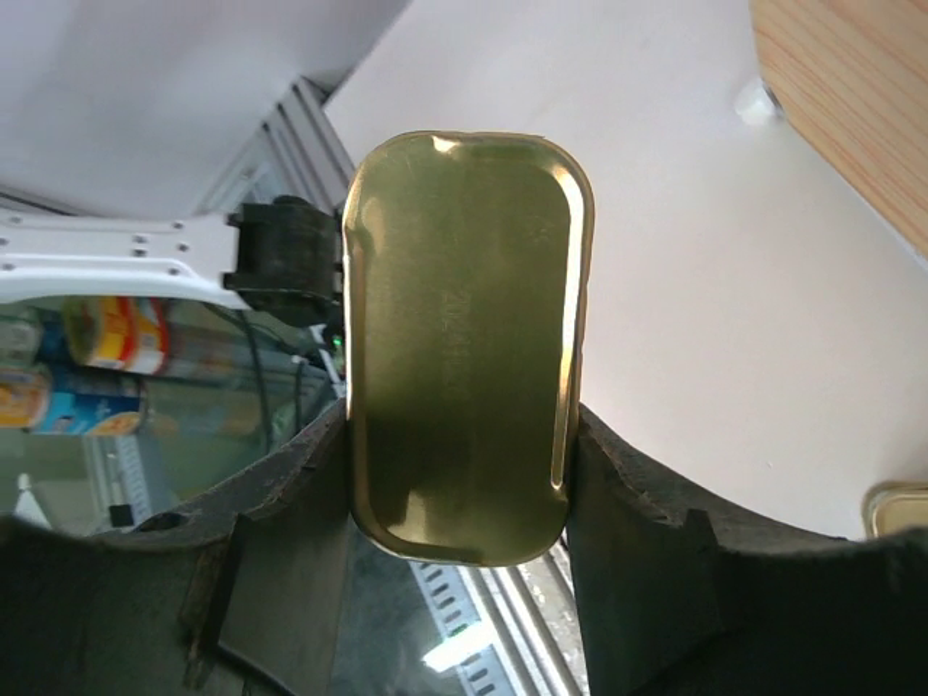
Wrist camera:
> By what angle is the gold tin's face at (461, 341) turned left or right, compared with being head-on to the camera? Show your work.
Normal (right, down, forward): (-0.09, 0.21, -0.97)
Result: 5 degrees left.
